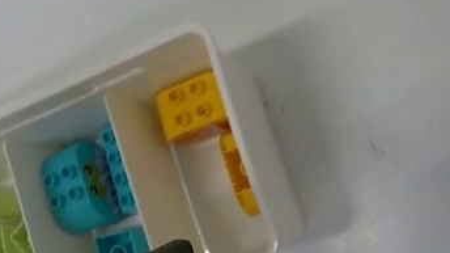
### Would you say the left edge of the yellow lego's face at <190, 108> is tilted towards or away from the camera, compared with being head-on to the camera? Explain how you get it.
Normal (right, down, forward): [-0.44, -0.11, -0.89]
Result: away from the camera

